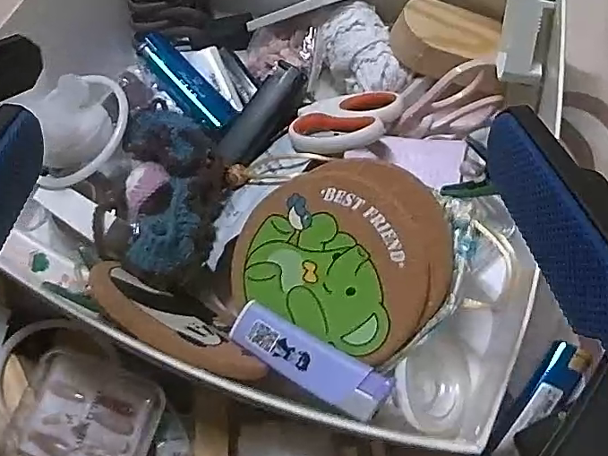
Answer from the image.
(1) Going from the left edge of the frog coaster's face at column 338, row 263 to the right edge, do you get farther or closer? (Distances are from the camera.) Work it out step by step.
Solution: Normal (right, down, forward): x=-0.50, y=-0.04, z=-0.87
Result: Closer
